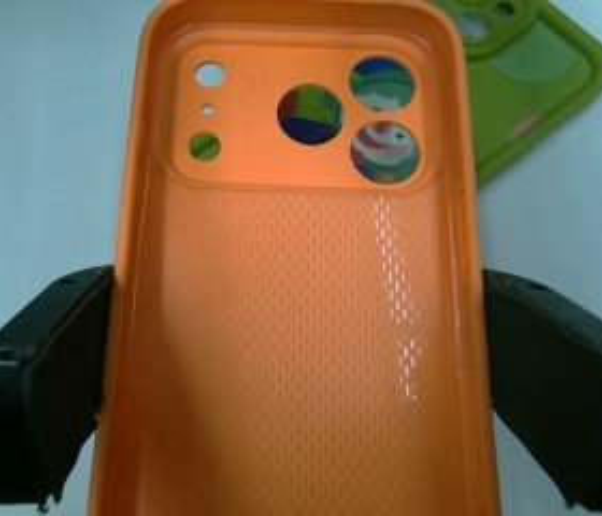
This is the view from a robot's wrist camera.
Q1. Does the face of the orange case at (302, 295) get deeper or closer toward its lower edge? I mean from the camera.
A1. closer

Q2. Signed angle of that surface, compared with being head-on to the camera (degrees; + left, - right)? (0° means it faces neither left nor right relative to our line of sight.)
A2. -7

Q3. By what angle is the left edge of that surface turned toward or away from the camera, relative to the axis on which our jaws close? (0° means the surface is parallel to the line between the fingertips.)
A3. 0°

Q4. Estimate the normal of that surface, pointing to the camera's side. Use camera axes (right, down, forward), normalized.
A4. [0.11, -0.29, -0.95]

